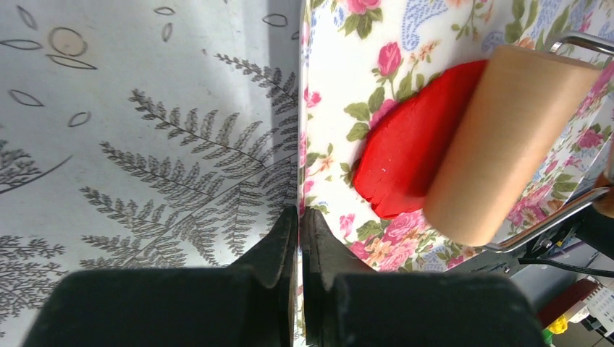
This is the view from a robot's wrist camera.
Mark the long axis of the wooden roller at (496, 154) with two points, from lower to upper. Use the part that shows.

(450, 238) and (551, 53)

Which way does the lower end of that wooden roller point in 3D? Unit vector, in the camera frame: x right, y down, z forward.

[-0.18, 0.85, 0.49]

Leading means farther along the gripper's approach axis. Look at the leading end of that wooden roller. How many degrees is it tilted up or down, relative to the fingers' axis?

up by 70°

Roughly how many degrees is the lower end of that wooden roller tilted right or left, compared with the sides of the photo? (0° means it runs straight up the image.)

left by 29°

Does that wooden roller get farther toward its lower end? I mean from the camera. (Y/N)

Y

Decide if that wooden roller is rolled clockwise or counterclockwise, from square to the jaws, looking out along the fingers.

clockwise

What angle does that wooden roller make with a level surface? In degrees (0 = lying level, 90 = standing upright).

0°

